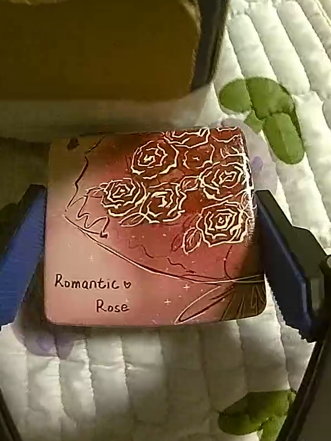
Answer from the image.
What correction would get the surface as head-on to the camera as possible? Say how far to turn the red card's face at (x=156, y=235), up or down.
turn it 6 deg down

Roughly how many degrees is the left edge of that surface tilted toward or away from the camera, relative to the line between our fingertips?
6 deg away

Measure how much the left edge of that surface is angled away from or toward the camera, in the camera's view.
5 deg away

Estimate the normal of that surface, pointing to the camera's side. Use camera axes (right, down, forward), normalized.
x=-0.06, y=-0.15, z=-0.99

